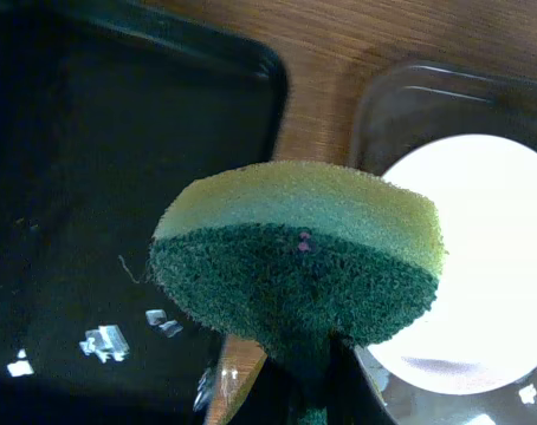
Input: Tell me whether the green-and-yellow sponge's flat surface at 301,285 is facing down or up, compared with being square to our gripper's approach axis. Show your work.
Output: Normal (right, down, forward): (-0.14, 0.62, -0.77)
Fingers: (0.12, -0.44, 0.89)
Result: Down
